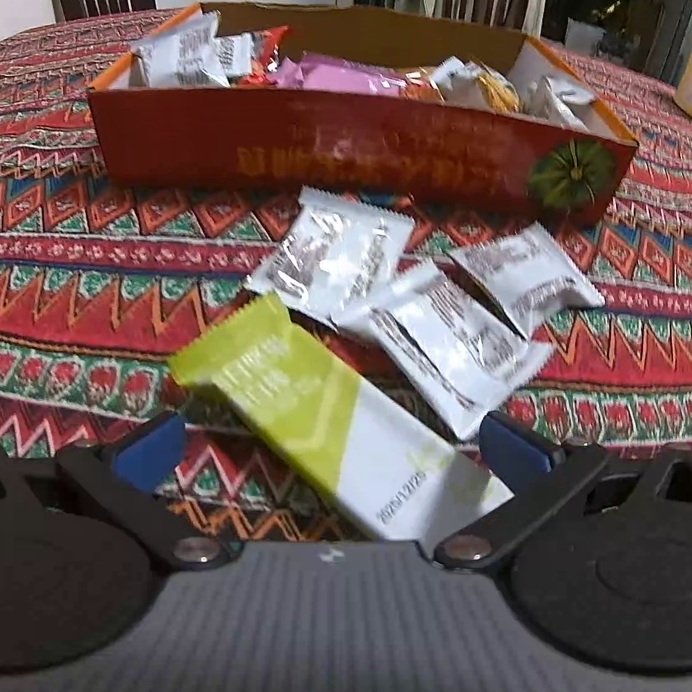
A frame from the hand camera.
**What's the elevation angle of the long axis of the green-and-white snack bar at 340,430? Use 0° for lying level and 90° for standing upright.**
1 degree

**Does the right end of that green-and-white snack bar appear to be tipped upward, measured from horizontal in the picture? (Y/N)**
N

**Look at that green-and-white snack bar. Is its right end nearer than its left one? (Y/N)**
Y

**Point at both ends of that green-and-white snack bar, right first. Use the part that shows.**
478,539 and 207,313

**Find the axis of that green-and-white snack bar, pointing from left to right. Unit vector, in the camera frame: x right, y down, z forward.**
x=0.74, y=0.57, z=-0.35

